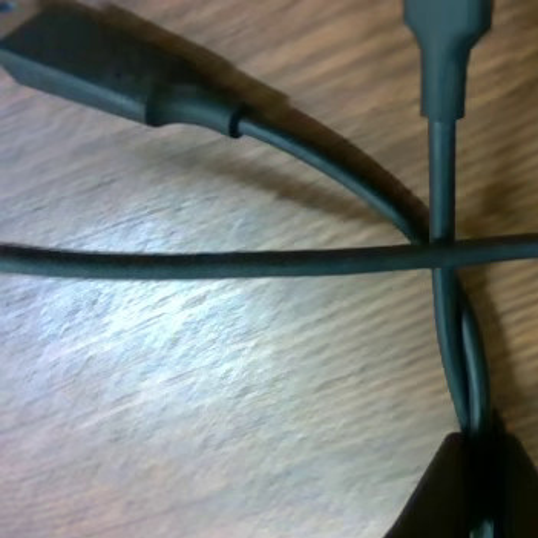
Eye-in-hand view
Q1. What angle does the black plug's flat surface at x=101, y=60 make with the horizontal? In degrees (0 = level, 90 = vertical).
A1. 34 deg.

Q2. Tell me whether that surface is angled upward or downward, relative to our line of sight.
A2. Up.

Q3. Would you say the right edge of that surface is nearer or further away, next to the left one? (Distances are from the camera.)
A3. Nearer.

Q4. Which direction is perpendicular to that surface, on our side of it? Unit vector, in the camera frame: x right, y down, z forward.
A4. x=-0.24, y=-0.35, z=-0.91

